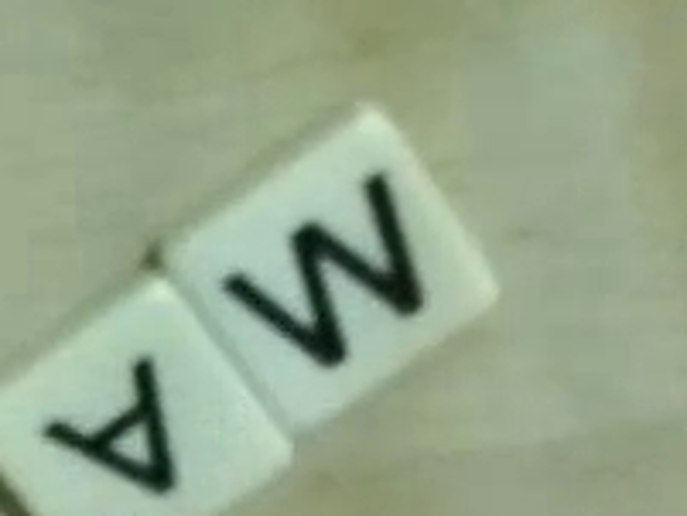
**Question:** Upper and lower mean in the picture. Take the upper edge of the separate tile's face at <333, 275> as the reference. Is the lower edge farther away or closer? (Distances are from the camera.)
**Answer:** Farther away

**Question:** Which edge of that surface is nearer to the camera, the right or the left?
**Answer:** The left edge

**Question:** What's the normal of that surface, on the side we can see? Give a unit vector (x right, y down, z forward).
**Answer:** [0.34, 0.33, -0.88]

